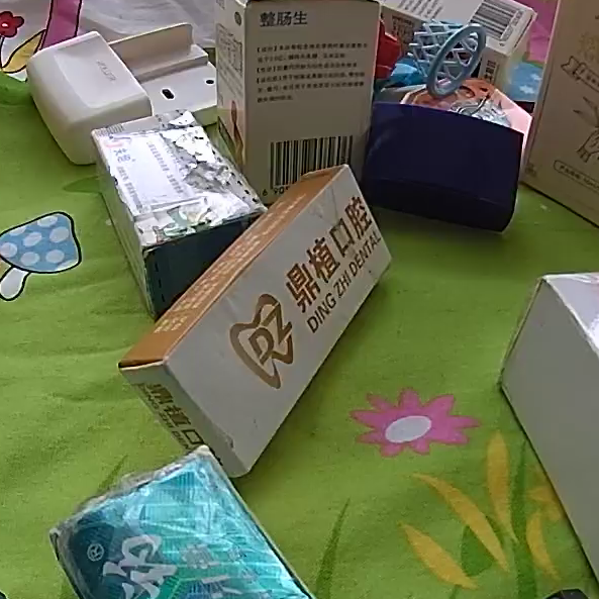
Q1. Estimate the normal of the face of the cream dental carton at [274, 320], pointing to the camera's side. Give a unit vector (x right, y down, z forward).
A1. (0.73, -0.16, -0.67)

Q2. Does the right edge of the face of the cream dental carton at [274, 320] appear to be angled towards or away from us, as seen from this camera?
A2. Away.

